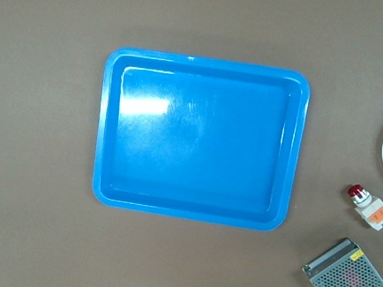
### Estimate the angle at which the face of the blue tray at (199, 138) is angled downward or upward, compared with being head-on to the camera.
1° down

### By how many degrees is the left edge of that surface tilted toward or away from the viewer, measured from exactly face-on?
1° away

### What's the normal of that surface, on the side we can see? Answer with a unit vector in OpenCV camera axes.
x=-0.04, y=0.03, z=-1.00

